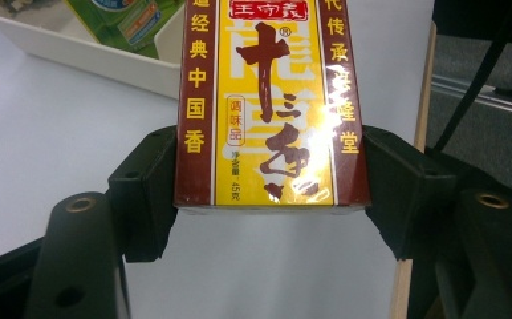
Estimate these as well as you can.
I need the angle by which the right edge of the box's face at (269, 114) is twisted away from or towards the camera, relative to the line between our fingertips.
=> 3° away
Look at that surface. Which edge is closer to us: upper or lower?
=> lower
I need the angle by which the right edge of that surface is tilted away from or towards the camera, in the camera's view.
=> 7° away
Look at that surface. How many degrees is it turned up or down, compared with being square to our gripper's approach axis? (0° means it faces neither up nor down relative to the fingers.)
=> 33° up
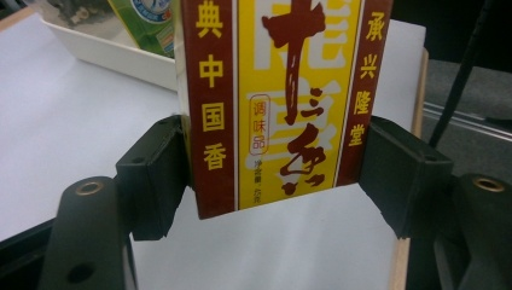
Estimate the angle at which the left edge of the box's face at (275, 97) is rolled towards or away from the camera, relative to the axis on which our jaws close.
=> 20° towards
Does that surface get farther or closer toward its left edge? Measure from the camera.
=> closer
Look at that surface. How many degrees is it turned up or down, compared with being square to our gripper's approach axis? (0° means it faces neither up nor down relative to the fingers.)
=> 4° down
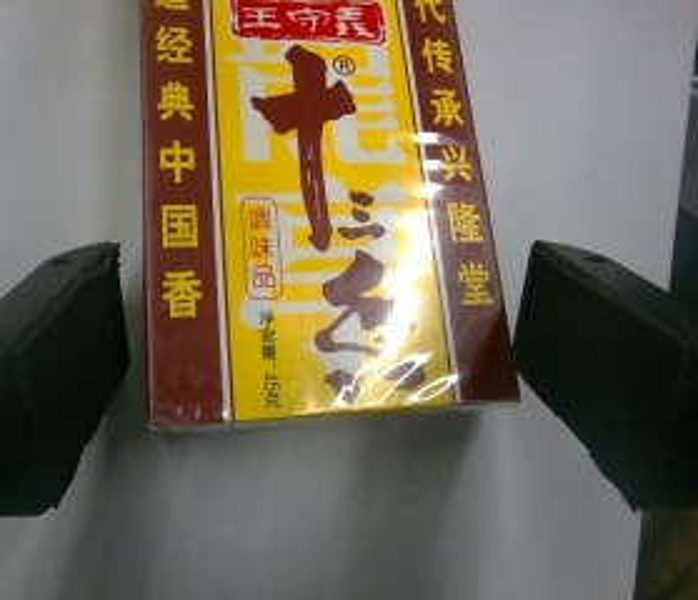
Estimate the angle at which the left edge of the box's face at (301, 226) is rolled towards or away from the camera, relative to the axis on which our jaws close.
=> 9° towards
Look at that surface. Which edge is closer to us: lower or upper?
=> lower
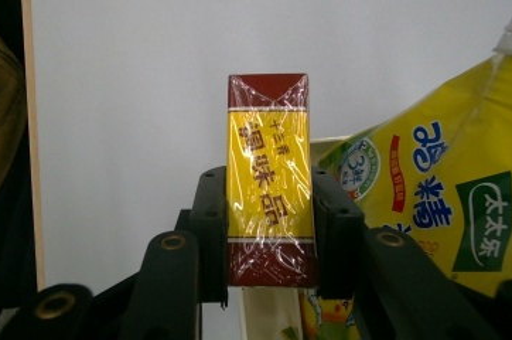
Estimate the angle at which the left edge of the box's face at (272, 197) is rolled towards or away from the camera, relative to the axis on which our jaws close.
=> 4° away
